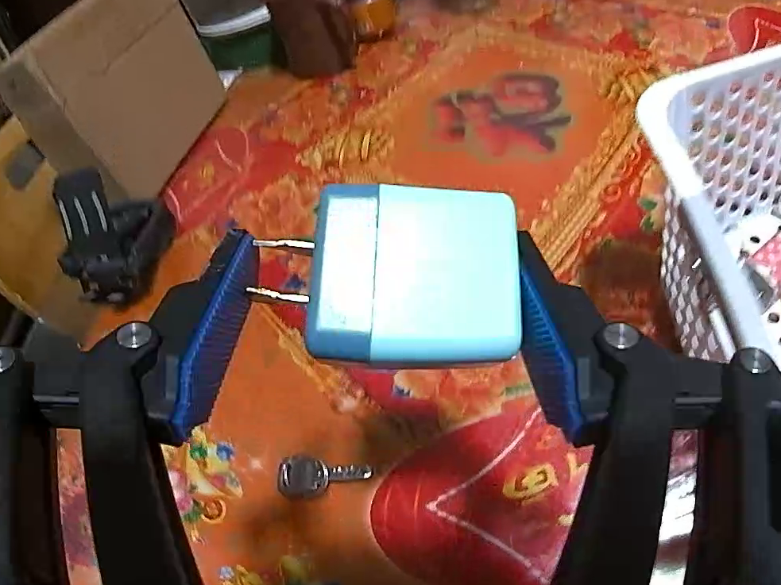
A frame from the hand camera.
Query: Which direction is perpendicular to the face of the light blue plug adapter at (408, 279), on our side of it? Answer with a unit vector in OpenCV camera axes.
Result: (-0.01, -0.22, -0.98)
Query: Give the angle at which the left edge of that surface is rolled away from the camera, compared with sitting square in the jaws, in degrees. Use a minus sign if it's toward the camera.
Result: 3
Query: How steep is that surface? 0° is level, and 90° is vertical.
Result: 26 degrees.
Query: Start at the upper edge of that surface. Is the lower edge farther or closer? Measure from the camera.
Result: Closer.
